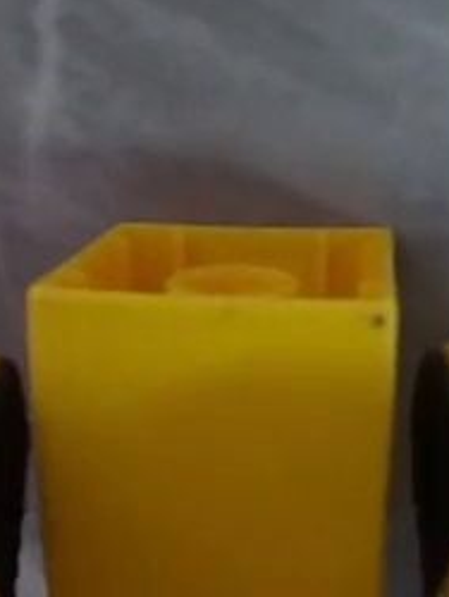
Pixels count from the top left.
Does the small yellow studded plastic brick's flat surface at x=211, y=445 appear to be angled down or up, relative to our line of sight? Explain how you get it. Normal (right, down, forward): x=-0.15, y=0.30, z=-0.94
Result: down
